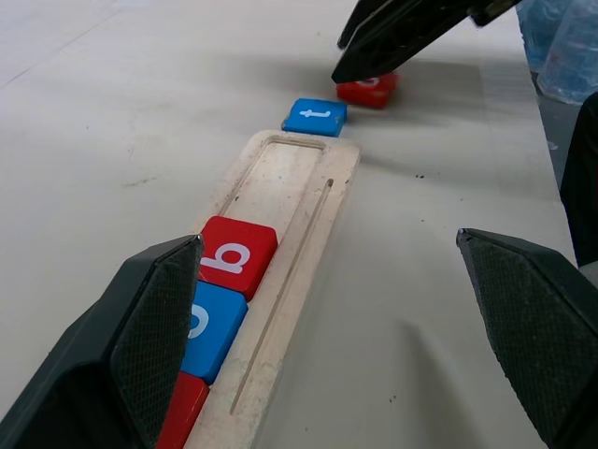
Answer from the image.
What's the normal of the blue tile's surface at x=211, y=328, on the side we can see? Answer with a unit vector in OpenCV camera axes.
[-0.02, -0.64, -0.77]
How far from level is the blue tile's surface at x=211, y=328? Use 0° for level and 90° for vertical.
4°.
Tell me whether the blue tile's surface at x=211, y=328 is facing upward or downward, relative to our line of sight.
Upward.
